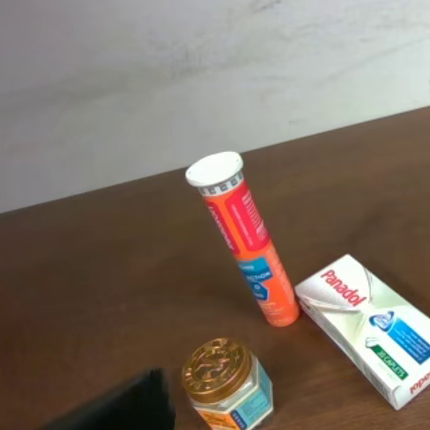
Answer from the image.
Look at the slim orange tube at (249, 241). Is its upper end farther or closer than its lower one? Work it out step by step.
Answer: Ends: upper (206, 156); lower (291, 323)
Axis, lower to upper (right, down, forward): [-0.39, -0.77, -0.51]
Result: closer
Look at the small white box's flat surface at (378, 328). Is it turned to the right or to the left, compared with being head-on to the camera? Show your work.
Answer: Normal (right, down, forward): [-0.38, -0.78, -0.50]
Result: left
